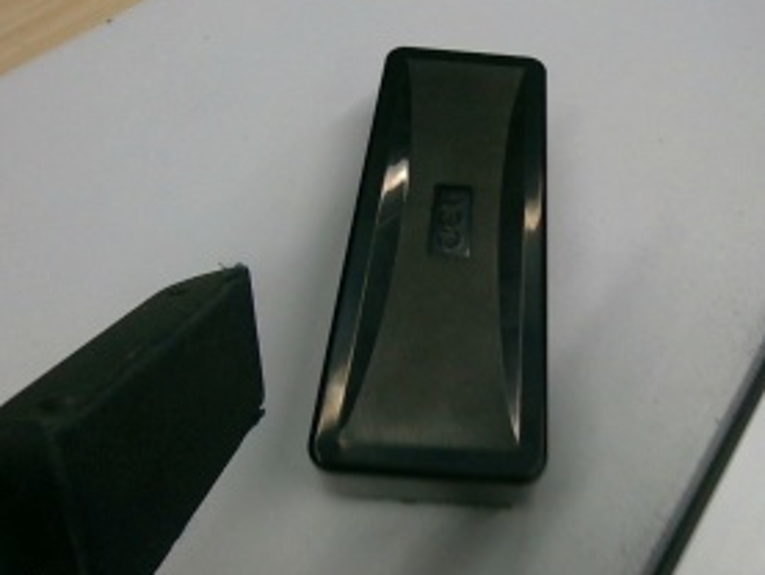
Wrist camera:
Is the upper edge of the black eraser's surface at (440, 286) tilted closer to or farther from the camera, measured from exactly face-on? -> Farther from the camera.
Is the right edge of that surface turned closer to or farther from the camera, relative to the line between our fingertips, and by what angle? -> 4 degrees farther from the camera.
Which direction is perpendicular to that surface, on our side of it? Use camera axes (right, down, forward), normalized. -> [-0.10, -0.44, -0.89]
